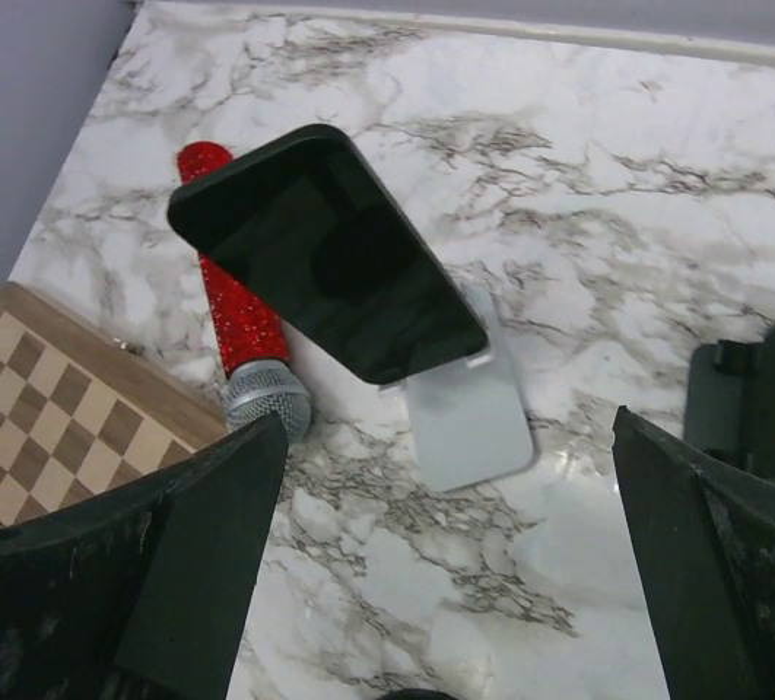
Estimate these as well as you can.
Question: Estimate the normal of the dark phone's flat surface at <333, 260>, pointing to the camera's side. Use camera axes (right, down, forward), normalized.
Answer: (0.06, 0.84, -0.54)

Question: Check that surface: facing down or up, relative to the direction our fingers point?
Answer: down

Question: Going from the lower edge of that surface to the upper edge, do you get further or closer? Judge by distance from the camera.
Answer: closer

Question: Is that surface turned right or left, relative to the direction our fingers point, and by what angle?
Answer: 8° right

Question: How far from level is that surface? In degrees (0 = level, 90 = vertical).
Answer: 76°

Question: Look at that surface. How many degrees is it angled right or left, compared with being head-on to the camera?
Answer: 0°

